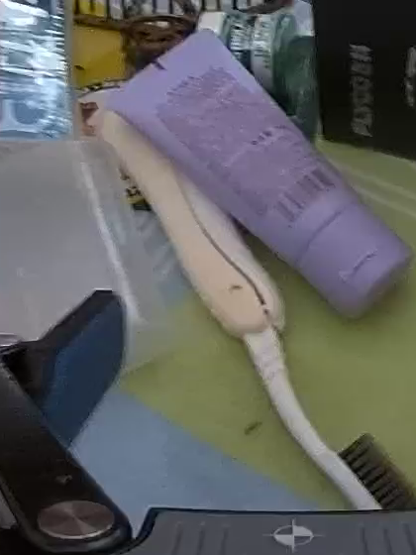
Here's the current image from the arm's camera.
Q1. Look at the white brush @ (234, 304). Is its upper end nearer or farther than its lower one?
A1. Farther

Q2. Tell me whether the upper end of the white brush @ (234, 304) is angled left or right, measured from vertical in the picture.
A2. Left

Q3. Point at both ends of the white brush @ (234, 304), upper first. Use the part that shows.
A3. (110, 87) and (367, 515)

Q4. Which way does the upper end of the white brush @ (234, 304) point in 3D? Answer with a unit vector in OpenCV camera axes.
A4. (-0.45, -0.79, 0.42)

